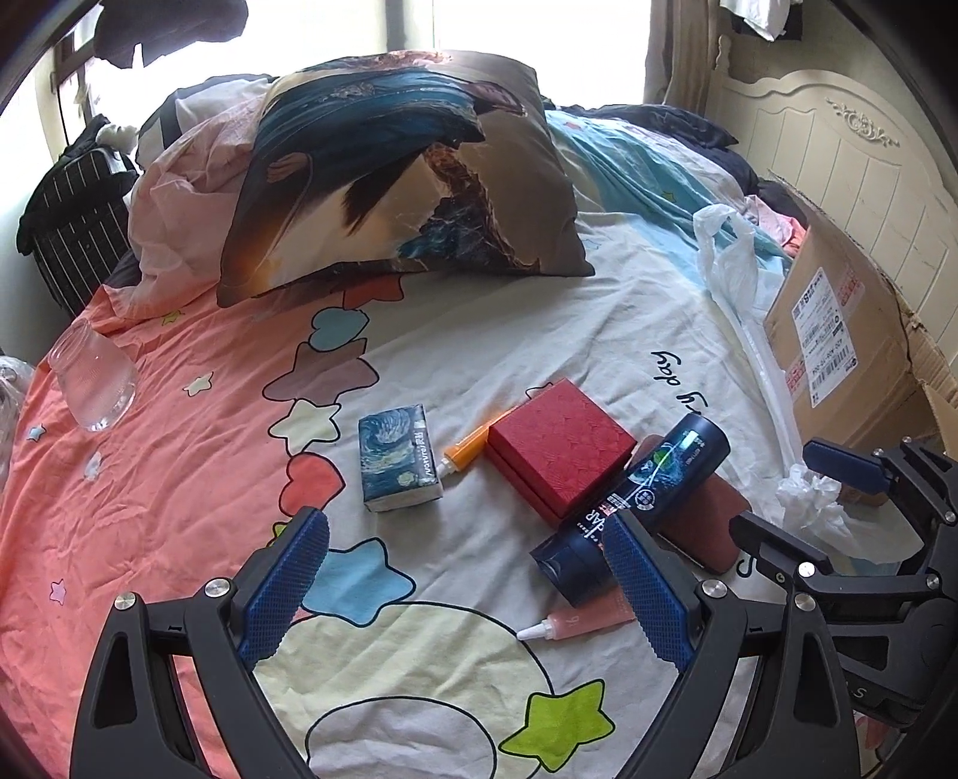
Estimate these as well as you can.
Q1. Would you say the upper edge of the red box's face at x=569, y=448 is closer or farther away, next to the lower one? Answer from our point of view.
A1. farther away

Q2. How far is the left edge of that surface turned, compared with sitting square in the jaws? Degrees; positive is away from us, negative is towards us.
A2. 1

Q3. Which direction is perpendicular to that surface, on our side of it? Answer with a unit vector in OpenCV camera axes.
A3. x=0.03, y=-0.65, z=-0.76

